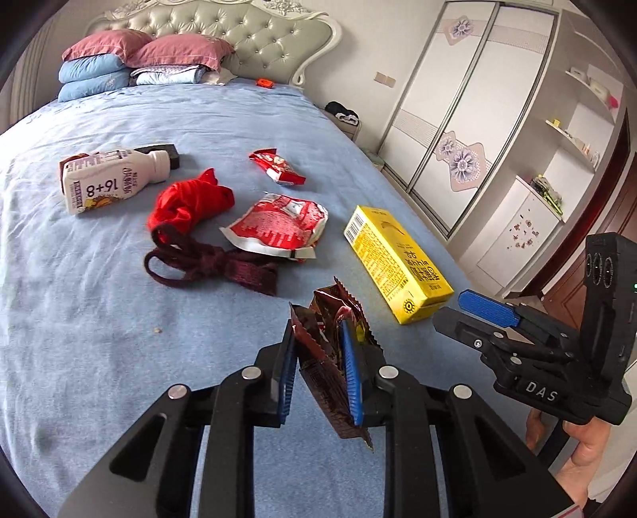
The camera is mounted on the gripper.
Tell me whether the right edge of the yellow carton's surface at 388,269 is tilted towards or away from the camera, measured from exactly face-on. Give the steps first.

Normal (right, down, forward): [-0.85, 0.00, -0.53]
Result: Towards.

